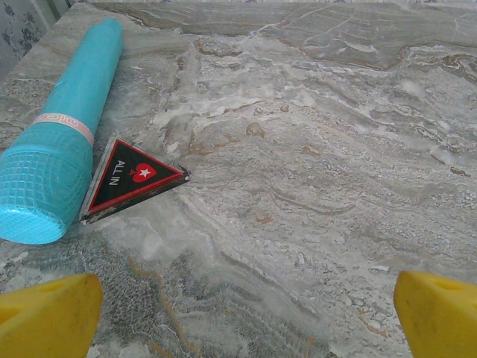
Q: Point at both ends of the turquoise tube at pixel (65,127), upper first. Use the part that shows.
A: (114,19) and (15,242)
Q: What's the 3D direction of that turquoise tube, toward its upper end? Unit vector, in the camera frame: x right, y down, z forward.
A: (-0.11, -0.75, 0.65)
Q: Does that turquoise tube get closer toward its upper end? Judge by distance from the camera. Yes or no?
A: no
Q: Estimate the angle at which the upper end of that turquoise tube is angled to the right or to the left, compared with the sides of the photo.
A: to the right by 24 degrees
